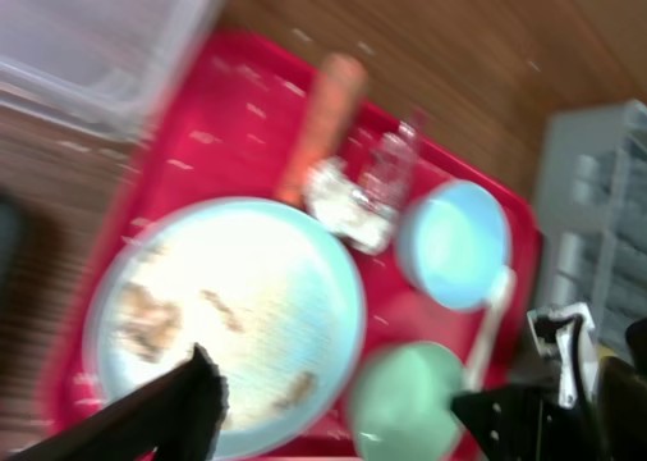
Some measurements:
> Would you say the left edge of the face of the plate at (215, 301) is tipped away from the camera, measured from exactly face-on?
No
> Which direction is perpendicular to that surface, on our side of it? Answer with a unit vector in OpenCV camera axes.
(0.44, 0.02, -0.90)
